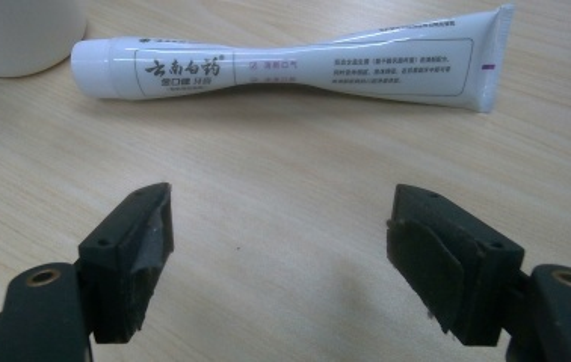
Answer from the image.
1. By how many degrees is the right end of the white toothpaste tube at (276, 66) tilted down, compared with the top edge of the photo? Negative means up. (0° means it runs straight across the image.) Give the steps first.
Ends: right (502, 65); left (71, 69)
Result: 0
